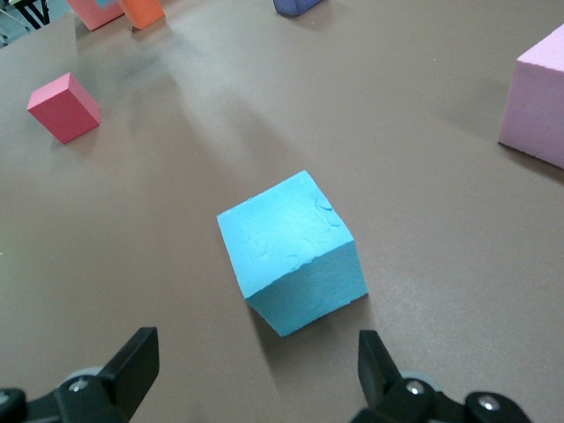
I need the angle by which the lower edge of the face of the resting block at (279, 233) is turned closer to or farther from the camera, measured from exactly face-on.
34 degrees closer
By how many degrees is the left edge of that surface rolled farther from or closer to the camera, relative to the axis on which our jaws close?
17 degrees farther
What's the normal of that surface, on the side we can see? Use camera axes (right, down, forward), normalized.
(-0.30, -0.59, -0.75)
